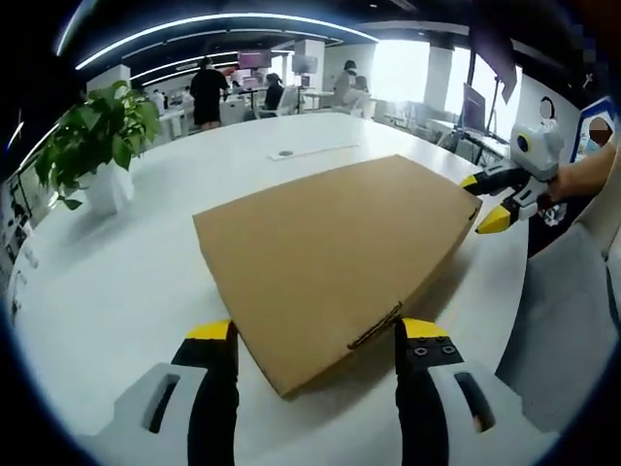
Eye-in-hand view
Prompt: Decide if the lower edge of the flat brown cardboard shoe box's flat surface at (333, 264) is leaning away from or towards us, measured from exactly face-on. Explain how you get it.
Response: Normal (right, down, forward): [0.03, -0.74, -0.68]
Result: towards

